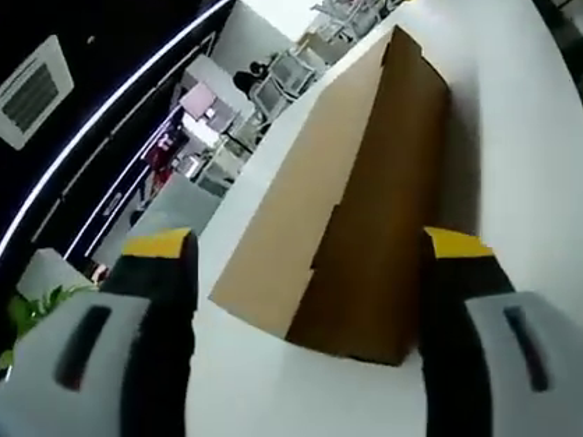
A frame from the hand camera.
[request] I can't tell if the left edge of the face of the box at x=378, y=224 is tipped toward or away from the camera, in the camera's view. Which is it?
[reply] toward
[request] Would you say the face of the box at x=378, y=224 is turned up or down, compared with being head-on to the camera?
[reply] up
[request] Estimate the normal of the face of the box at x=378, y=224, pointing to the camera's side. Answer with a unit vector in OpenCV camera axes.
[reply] x=0.50, y=-0.14, z=-0.85
